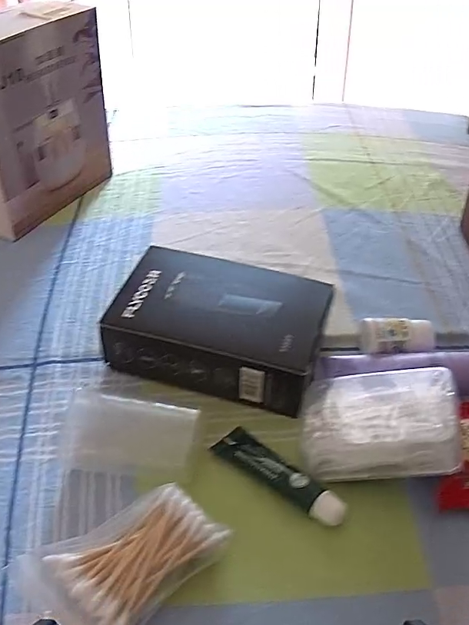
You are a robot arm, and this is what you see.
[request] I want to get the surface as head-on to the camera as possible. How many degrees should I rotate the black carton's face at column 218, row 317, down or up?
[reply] Turn it 45 degrees down
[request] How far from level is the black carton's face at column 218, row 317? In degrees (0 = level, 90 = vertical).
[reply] 4 degrees
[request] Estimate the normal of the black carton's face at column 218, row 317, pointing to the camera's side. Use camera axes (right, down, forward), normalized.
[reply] (0.01, -0.71, -0.70)
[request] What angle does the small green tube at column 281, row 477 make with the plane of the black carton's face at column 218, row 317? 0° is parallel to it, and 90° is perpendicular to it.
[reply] 10 degrees
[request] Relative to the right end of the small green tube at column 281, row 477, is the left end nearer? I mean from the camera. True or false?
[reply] False
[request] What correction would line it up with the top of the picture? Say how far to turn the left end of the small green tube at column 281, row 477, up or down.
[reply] Turn it 36 degrees down
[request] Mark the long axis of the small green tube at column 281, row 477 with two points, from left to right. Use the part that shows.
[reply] column 219, row 433 and column 342, row 522
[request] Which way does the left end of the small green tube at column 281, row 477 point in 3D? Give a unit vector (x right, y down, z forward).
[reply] (-0.70, -0.37, 0.61)
